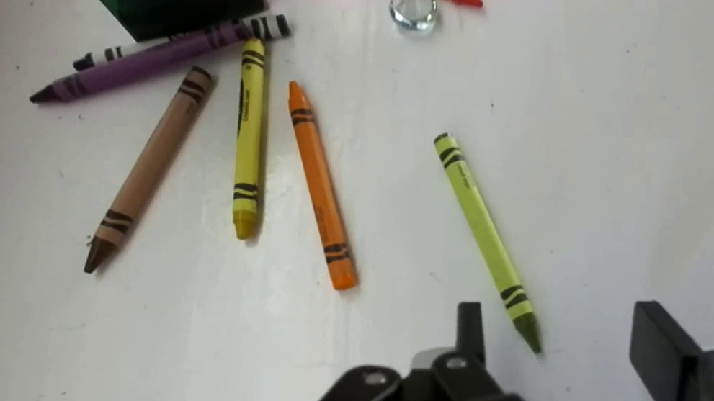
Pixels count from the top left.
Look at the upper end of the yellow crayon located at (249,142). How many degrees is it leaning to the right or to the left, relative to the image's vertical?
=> 3° right
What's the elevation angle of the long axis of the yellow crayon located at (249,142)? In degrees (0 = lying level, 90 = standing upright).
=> 1°
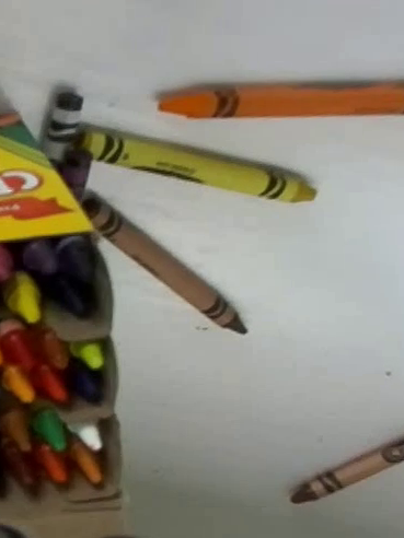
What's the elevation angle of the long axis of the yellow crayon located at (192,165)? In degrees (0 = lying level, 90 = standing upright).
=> 0°
